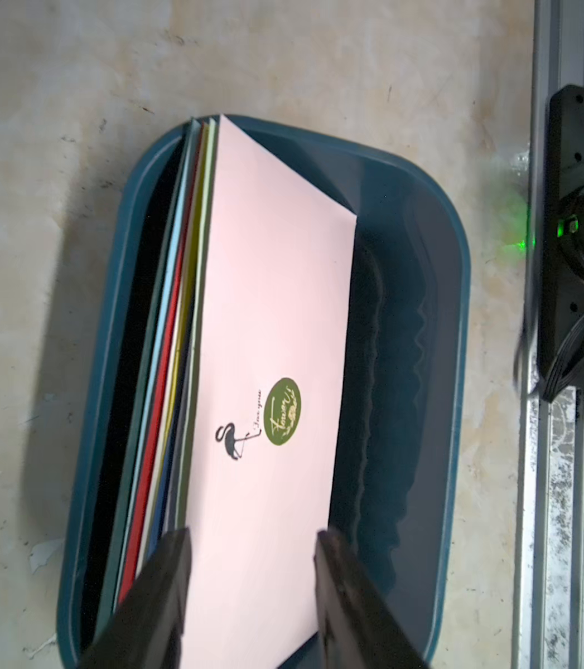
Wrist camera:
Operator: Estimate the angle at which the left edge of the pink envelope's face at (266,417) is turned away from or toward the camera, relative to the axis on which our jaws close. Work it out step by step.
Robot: Normal (right, down, forward): (0.75, 0.02, -0.66)
Line between the fingertips: (1.00, 0.00, 0.09)
Result: 43° toward the camera
